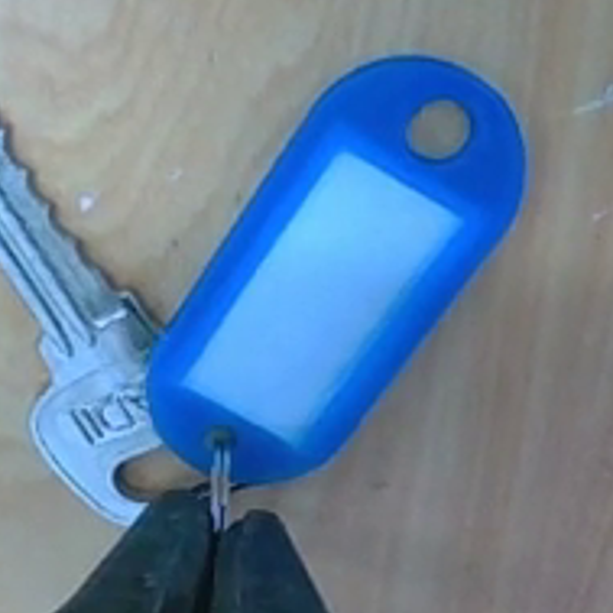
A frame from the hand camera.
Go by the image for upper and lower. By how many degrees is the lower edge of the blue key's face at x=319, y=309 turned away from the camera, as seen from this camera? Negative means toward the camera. 26
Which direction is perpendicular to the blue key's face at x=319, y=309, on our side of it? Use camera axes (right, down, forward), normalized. (-0.06, 0.43, -0.90)
